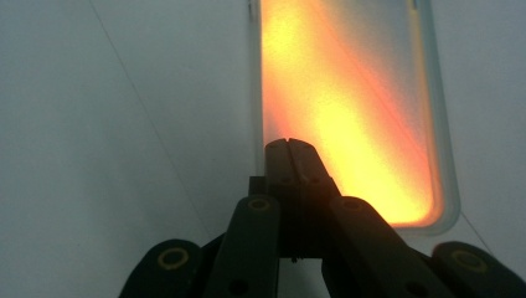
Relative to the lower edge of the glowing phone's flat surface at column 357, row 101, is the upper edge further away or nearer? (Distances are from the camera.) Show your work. Normal (right, down, forward): x=-0.12, y=-0.14, z=-0.98
Result: further away
